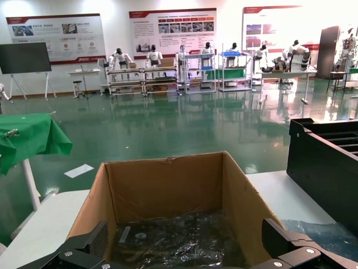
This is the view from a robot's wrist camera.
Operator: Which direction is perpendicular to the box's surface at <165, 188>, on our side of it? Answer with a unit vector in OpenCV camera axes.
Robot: [0.11, 0.32, -0.94]
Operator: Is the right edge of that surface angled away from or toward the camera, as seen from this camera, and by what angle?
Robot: Away from the camera by 4 degrees
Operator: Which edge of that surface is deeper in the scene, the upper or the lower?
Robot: The lower edge
